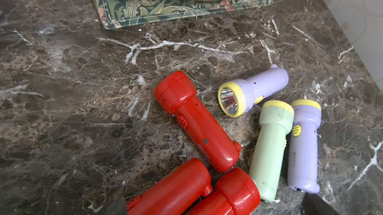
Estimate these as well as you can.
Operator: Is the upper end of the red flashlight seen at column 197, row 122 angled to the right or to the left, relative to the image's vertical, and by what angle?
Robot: Left by 37°.
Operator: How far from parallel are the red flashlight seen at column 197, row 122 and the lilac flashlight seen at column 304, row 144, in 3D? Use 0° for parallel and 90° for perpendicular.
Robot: 59°.
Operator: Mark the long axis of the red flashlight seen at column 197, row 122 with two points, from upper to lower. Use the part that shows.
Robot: column 164, row 78 and column 231, row 166
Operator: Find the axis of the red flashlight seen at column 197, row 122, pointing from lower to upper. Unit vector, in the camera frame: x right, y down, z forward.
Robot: (-0.63, -0.78, 0.04)
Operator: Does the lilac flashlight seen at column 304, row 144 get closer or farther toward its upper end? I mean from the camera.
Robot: Farther.
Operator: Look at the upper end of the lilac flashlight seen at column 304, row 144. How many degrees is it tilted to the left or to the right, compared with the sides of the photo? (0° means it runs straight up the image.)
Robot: Right by 4°.
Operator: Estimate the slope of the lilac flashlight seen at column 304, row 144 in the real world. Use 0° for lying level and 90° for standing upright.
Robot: 6°.
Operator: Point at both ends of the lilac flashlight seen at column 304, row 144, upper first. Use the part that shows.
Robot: column 307, row 99 and column 300, row 192
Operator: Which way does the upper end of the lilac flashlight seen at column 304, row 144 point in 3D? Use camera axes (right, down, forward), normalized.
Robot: (0.31, -0.89, 0.33)
